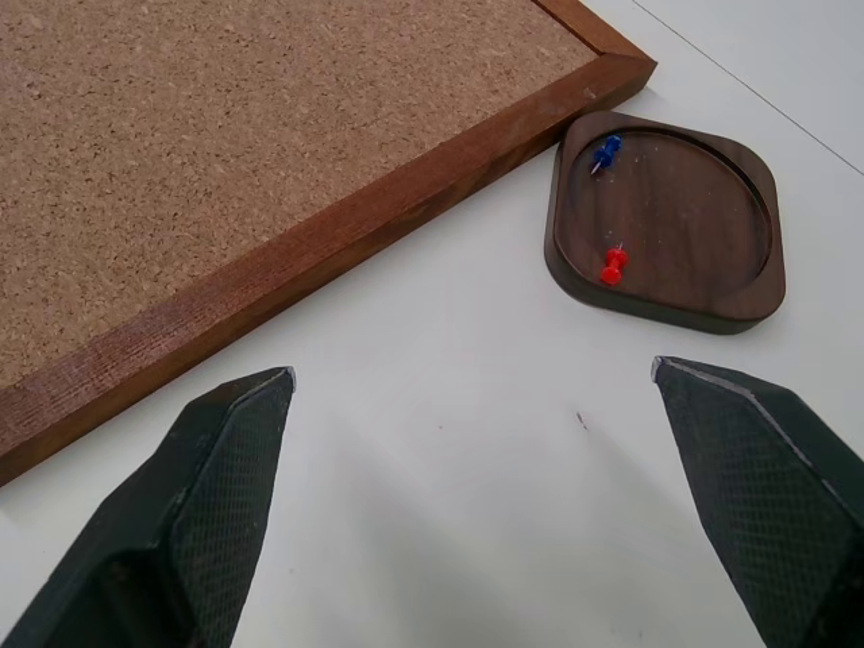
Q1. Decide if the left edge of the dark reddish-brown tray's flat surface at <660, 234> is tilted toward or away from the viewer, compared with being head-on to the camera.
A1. Toward.

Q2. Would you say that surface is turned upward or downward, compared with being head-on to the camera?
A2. Up.

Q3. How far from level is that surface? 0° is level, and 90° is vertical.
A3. 2°.

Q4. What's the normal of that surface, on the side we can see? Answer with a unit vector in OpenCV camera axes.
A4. x=0.10, y=-0.44, z=-0.89

